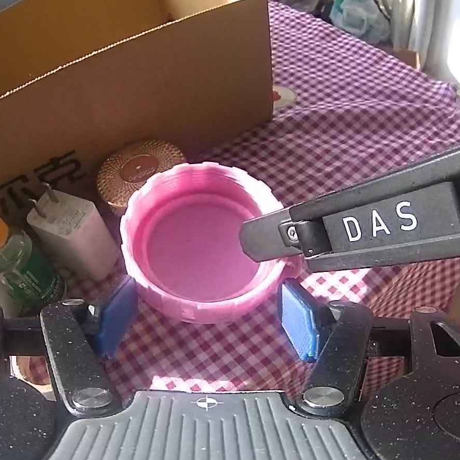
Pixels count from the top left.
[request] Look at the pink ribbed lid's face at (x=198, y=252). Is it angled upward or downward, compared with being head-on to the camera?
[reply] Up
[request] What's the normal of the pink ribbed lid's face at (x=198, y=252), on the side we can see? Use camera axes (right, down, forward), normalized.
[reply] x=0.05, y=-0.50, z=-0.86
